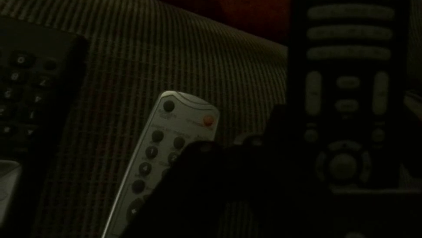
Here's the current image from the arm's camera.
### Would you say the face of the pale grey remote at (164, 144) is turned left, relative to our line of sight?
no

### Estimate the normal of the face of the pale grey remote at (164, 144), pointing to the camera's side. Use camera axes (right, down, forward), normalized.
[0.31, -0.20, -0.93]

